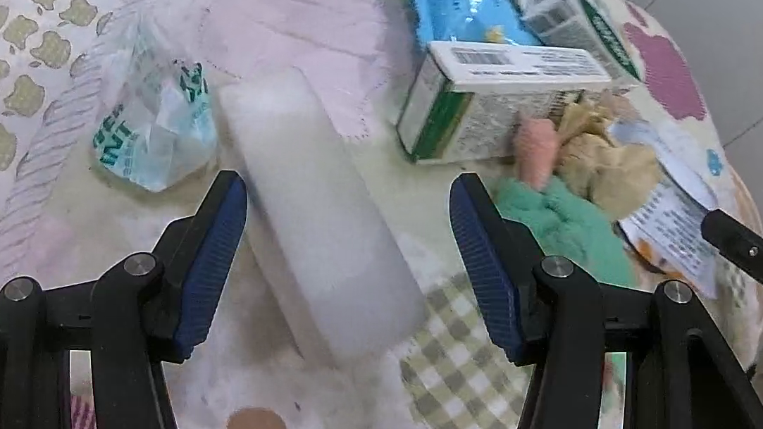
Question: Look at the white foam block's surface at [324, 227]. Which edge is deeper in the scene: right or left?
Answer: Right

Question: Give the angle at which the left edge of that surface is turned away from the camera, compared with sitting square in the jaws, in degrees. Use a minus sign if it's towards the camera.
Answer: -14

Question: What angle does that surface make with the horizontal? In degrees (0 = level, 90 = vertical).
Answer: 5 deg

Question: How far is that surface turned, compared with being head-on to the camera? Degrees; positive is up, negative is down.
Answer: 13

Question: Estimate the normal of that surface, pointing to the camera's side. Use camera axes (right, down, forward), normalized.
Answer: (0.32, -0.25, -0.92)

